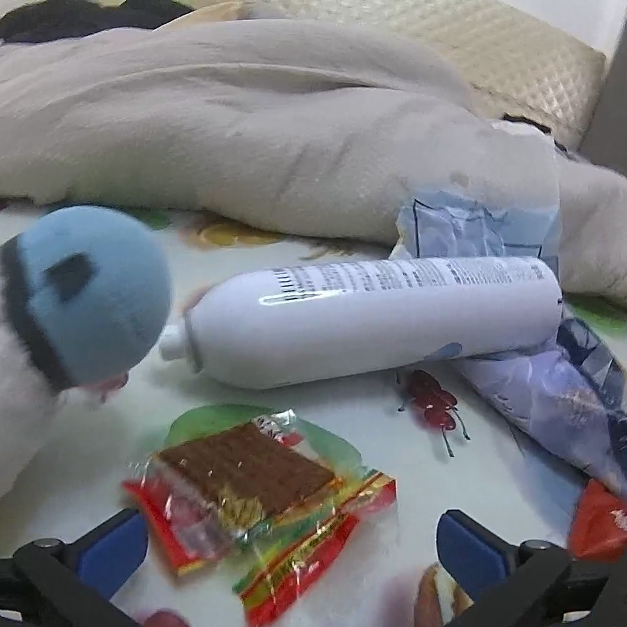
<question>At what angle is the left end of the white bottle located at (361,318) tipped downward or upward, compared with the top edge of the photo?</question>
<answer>down by 7°</answer>
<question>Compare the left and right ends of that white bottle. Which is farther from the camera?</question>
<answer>right</answer>
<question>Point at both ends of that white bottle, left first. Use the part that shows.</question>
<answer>(159,346) and (562,300)</answer>
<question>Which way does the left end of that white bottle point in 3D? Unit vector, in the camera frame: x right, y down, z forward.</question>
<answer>(-0.95, 0.11, -0.30)</answer>
